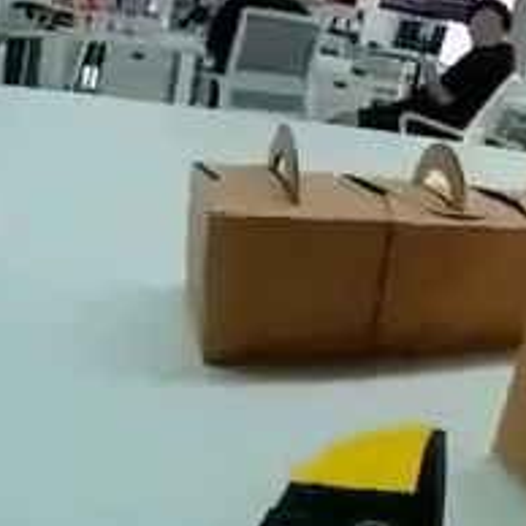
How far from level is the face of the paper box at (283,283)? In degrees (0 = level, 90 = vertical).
90 degrees
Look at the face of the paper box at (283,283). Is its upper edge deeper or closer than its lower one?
closer
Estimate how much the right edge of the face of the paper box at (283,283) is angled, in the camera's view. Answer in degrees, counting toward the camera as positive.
-13
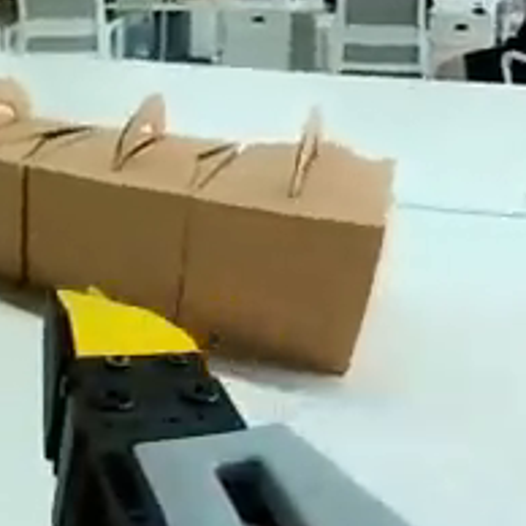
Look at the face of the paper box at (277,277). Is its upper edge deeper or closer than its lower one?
closer
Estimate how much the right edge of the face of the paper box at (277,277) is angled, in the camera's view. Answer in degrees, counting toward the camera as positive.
15
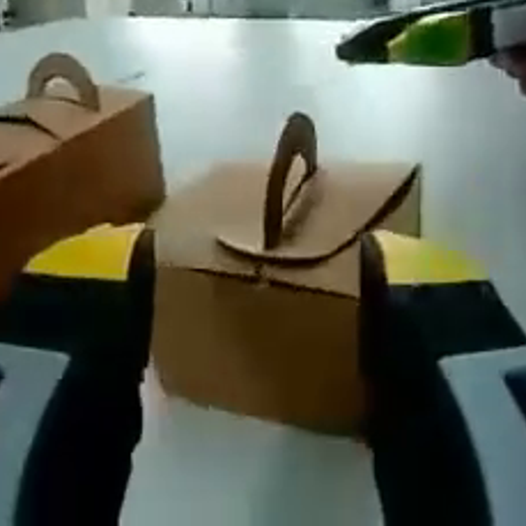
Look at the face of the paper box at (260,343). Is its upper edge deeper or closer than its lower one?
closer
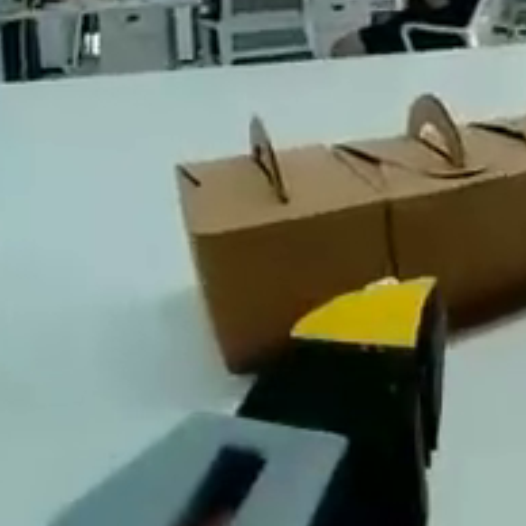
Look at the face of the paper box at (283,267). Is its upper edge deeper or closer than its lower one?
closer
